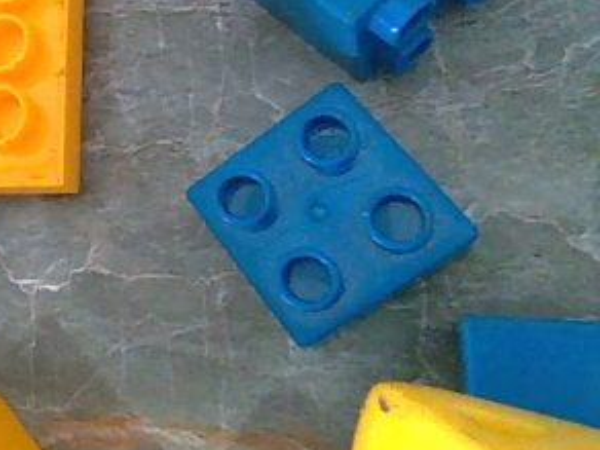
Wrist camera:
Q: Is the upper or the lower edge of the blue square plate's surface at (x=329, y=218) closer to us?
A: lower
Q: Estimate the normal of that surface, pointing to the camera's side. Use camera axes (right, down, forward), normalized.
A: (-0.09, -0.17, -0.98)
